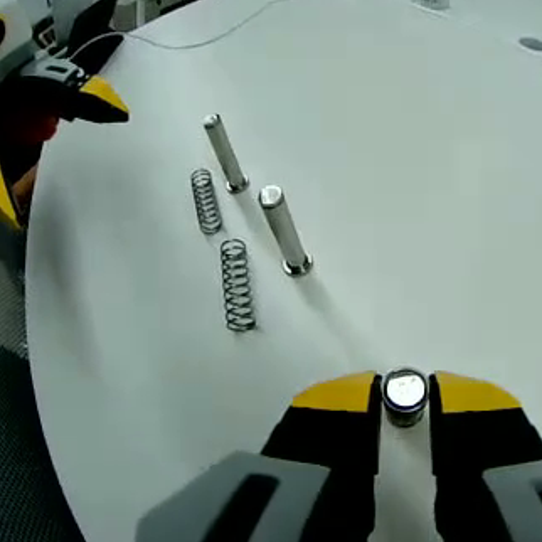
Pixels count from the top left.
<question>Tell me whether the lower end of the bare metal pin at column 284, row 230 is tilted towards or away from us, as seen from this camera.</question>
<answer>away</answer>
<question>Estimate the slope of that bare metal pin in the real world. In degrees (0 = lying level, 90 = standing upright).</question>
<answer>89 degrees</answer>
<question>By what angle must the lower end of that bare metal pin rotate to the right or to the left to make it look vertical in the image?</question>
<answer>turn it 22 degrees left</answer>
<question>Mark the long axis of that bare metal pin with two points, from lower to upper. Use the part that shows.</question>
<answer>column 302, row 275 and column 267, row 185</answer>
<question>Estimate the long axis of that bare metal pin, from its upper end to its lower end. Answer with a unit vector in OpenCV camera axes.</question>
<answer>(0.28, 0.50, 0.82)</answer>
